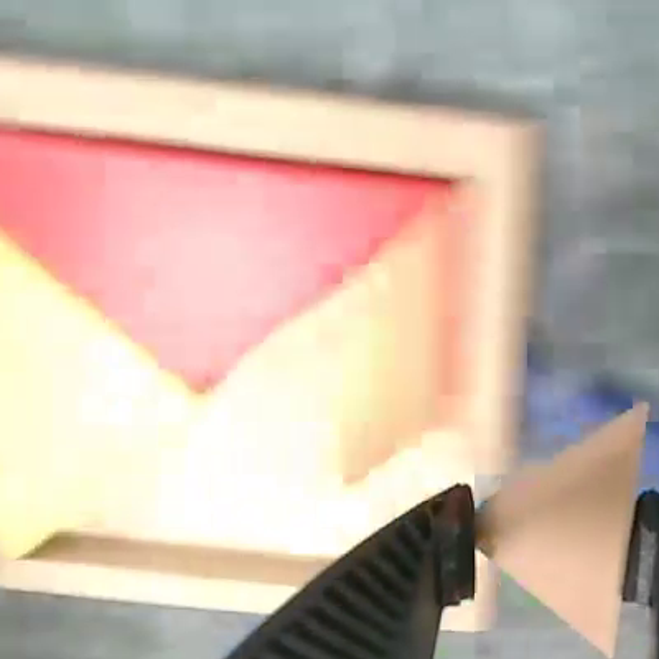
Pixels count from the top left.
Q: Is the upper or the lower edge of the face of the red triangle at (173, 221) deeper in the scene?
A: The lower edge
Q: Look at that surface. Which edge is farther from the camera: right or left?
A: The left edge
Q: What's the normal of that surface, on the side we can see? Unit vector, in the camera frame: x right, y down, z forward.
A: (-0.23, 0.43, -0.88)
